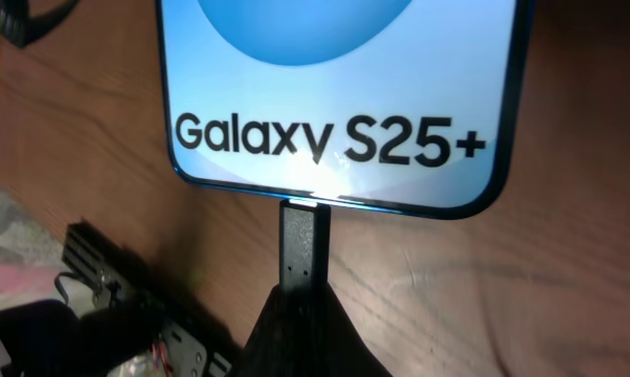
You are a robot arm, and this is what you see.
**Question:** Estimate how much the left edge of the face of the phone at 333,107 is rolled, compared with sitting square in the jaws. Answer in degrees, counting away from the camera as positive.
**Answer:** 20

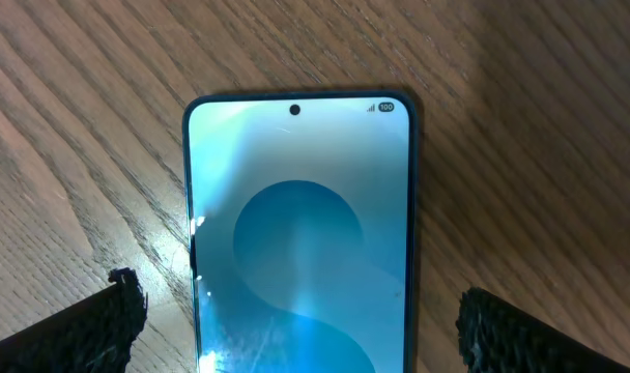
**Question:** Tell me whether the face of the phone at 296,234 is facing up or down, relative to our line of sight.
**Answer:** Down.

